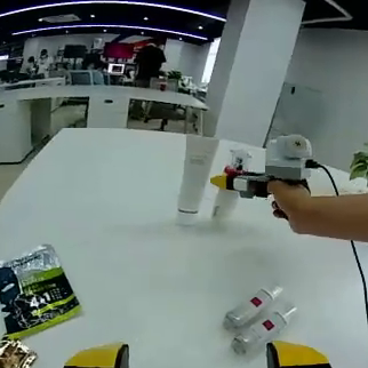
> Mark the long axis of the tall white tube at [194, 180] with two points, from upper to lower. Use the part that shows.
[204, 137] and [185, 224]
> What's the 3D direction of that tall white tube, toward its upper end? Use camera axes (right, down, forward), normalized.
x=0.17, y=-0.90, z=-0.40
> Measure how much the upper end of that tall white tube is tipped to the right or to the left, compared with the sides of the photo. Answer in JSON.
{"direction": "right", "degrees": 12}
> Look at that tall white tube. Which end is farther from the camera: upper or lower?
The lower end.
